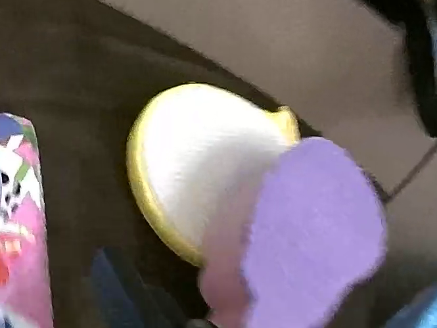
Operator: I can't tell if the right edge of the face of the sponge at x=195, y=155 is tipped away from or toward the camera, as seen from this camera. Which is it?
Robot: away
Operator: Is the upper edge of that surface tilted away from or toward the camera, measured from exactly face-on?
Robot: away
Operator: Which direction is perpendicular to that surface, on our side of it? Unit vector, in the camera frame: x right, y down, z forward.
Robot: x=0.42, y=-0.56, z=-0.72
